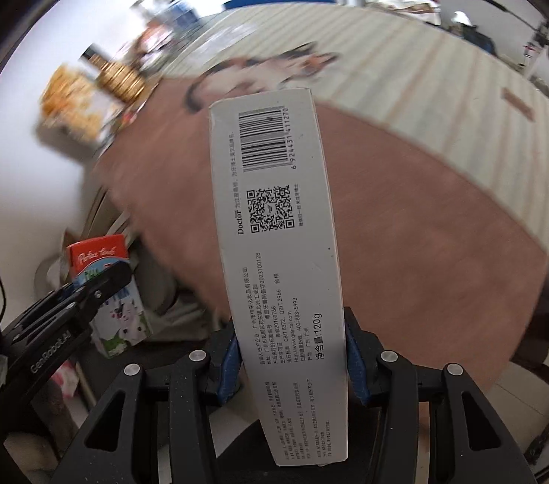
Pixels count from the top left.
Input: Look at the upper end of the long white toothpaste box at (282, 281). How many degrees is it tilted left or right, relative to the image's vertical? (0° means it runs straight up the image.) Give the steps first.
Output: Ends: upper (261, 91); lower (309, 467)
Result: Left by 7°
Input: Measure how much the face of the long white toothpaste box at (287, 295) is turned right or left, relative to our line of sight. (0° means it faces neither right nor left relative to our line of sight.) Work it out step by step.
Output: Normal (right, down, forward): (-0.06, 0.04, -1.00)
Result: Left by 1°
